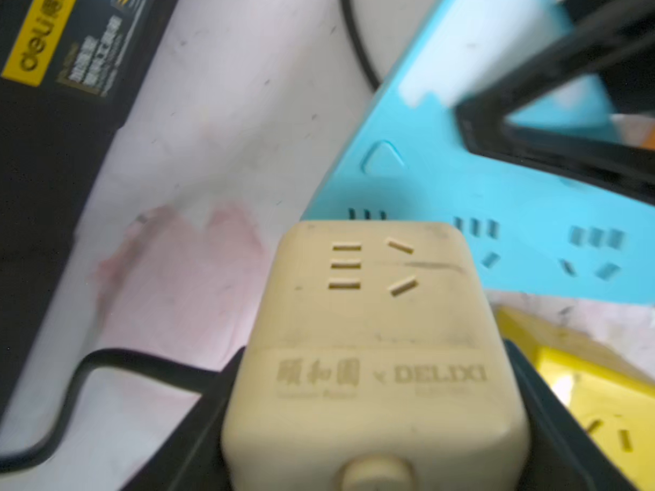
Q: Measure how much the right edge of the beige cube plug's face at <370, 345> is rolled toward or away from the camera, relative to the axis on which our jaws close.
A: 1° away.
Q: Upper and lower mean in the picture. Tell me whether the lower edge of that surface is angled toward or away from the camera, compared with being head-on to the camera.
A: Toward.
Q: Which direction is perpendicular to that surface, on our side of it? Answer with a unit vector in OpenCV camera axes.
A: x=-0.05, y=-0.76, z=-0.65
